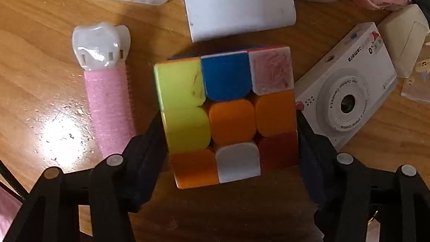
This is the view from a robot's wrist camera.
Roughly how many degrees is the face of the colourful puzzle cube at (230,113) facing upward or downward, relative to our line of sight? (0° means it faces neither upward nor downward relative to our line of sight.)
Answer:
15 degrees downward
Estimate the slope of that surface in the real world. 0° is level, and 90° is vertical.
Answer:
4 degrees
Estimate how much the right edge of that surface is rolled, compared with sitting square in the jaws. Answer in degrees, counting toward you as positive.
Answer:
-6
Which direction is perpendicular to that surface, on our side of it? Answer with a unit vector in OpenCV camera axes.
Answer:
(0.06, 0.28, -0.96)
